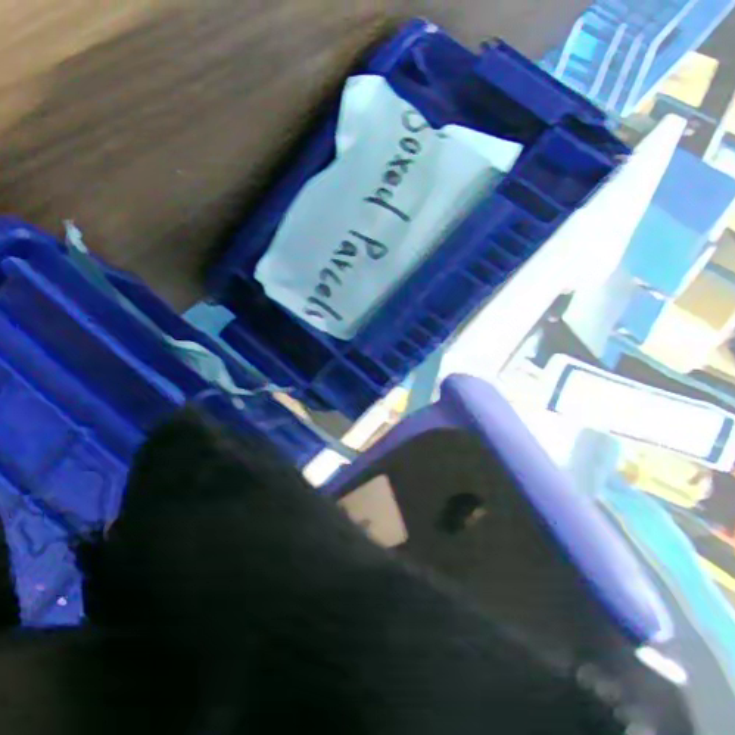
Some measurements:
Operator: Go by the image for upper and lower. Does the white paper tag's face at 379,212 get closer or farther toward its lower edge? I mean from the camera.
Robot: farther
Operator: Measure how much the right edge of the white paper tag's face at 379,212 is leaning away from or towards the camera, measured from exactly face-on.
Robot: towards by 7 degrees
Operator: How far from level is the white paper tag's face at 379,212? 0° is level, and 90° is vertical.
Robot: 81 degrees
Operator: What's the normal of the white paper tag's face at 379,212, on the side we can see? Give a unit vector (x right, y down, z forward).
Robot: [-0.13, 0.31, -0.94]
